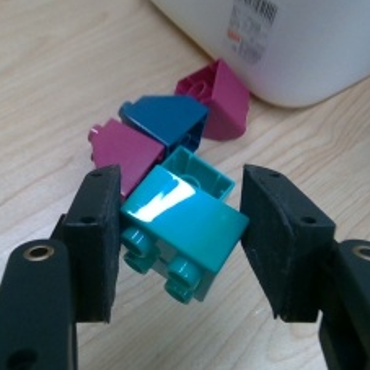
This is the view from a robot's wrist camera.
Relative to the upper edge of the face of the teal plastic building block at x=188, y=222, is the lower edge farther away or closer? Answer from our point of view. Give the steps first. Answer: Normal (right, down, forward): [0.20, -0.47, -0.86]
Result: closer
